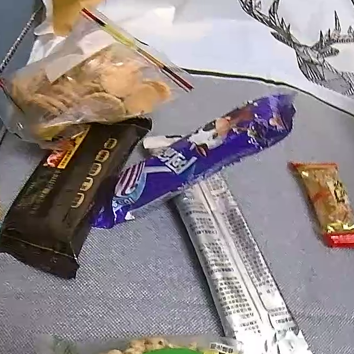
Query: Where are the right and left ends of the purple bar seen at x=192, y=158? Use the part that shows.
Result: x=299, y=104 and x=90, y=221
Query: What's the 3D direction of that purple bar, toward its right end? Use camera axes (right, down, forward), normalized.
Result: (0.80, -0.47, -0.37)
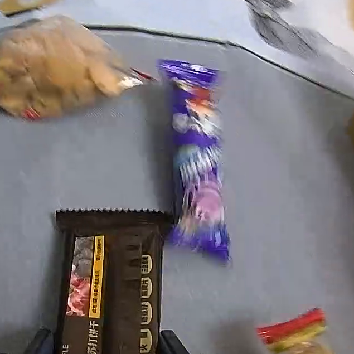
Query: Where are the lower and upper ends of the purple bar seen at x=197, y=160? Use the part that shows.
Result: x=199, y=263 and x=190, y=58
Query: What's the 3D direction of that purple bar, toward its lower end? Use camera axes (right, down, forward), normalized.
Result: (0.00, 0.85, -0.52)
